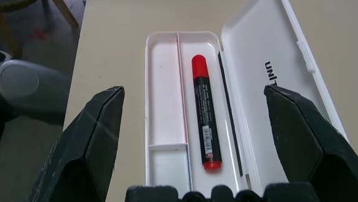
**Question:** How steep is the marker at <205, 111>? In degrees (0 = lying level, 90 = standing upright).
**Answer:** 2 deg.

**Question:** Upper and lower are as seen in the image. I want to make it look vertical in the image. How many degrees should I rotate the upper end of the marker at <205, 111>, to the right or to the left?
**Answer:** Turn it 8 deg right.

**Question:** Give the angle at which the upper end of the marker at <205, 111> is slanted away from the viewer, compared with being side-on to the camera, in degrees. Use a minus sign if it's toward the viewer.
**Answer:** 26

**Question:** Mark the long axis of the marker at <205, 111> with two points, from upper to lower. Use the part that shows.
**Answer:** <197, 55> and <213, 171>

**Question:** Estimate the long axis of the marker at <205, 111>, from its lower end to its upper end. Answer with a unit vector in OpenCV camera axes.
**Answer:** (-0.07, -0.89, 0.46)

